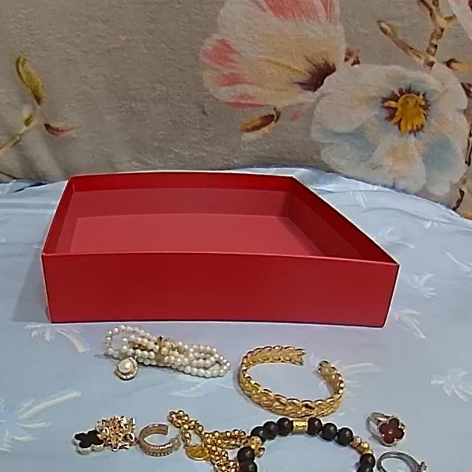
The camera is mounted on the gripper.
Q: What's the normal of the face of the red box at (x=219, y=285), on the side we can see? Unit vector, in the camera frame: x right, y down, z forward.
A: (0.20, 0.32, -0.92)
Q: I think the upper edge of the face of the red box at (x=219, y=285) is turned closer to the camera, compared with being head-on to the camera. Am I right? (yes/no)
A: Yes.
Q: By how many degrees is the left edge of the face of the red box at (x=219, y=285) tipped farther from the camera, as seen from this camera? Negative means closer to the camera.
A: -11
